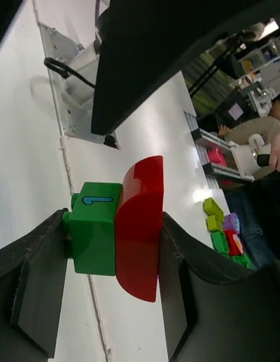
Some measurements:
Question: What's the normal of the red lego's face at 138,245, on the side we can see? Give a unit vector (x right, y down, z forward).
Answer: x=-0.09, y=0.47, z=-0.88

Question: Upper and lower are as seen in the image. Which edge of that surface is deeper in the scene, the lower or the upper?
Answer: the lower edge

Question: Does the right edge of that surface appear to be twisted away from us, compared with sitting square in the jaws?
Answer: no

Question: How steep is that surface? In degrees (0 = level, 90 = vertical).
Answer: 78°

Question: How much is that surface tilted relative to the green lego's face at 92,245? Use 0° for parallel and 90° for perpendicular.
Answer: 1°

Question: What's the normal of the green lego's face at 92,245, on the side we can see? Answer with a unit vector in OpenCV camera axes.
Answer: x=-0.08, y=0.50, z=-0.86

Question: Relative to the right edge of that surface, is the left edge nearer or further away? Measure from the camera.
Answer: further away

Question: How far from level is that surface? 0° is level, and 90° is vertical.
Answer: 78°

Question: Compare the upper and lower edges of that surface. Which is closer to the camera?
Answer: the upper edge

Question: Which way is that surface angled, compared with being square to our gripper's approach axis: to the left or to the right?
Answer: to the left

